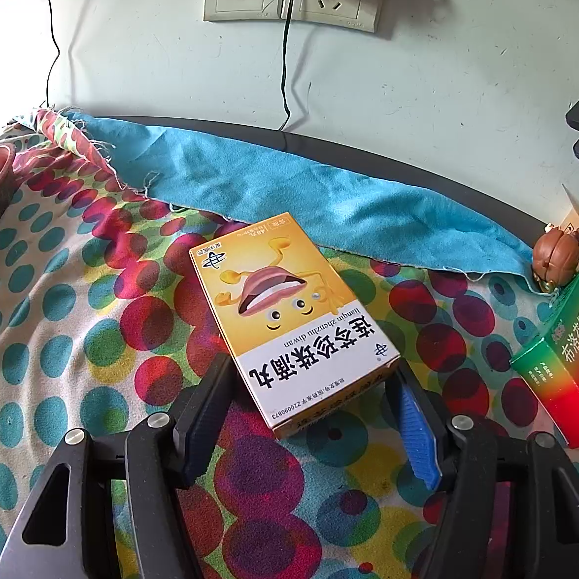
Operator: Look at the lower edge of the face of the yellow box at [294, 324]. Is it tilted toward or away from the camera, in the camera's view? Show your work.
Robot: Normal (right, down, forward): x=-0.05, y=-0.58, z=-0.82
Result: Toward the camera.
